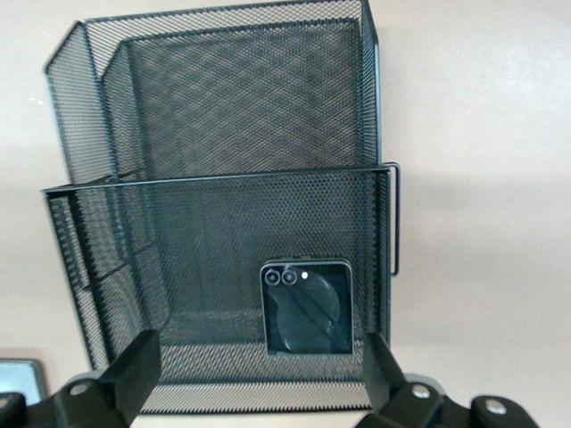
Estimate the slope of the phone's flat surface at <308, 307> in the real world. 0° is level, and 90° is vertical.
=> 1 degree
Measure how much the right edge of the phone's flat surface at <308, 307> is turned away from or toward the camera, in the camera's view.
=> toward the camera by 1 degree
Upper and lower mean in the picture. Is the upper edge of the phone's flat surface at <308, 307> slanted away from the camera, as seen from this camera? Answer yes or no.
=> no
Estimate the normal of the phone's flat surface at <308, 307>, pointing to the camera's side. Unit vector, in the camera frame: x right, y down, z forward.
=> [-0.08, 0.25, -0.96]
